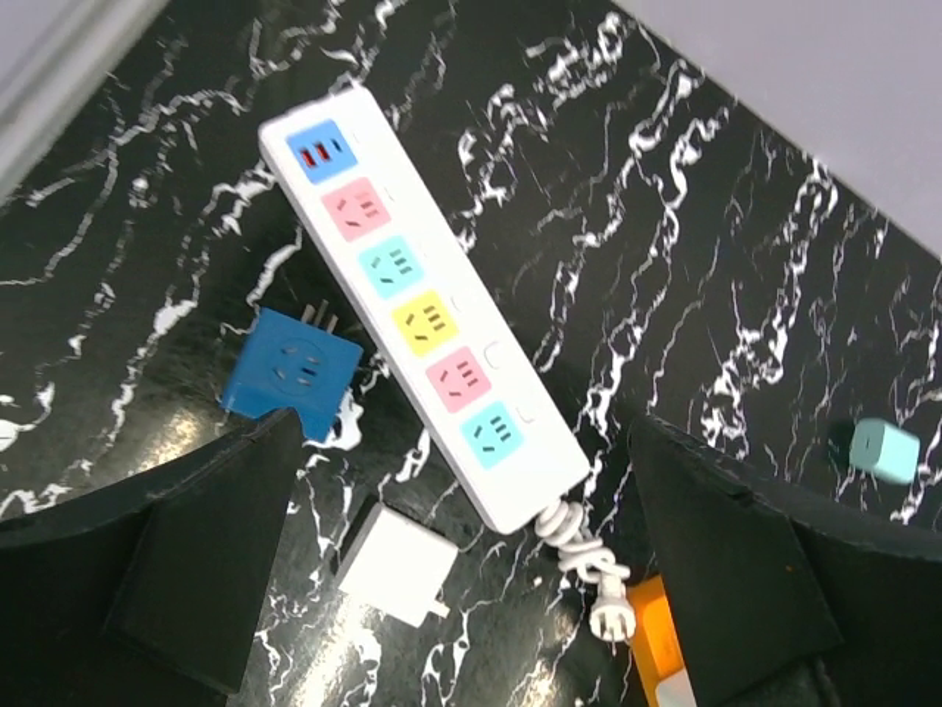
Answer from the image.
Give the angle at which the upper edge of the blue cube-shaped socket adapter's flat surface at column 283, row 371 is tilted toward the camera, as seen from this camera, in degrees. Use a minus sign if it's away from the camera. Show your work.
Normal (right, down, forward): x=0.30, y=-0.13, z=-0.95
Result: -6
